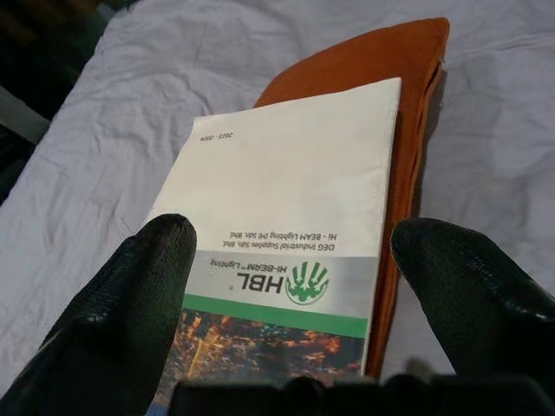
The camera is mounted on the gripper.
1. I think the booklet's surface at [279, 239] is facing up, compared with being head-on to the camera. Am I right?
Yes
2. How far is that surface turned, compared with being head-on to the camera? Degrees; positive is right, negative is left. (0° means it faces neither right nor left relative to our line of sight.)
-31
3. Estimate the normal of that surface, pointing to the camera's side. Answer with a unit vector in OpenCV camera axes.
(-0.46, -0.52, -0.72)
